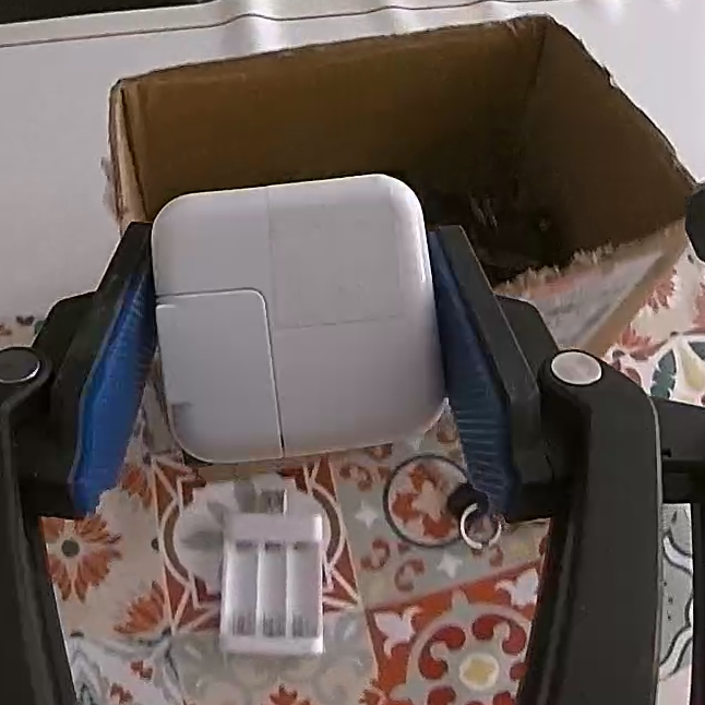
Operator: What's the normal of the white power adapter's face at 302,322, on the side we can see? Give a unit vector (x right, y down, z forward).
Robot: (0.13, 0.11, -0.99)
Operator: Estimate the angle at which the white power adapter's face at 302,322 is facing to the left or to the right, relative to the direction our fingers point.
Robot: To the right by 2 deg.
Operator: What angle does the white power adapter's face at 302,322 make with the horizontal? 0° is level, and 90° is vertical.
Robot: 31 deg.
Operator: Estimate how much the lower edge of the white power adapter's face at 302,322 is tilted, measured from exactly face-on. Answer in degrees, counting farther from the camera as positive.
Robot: 4
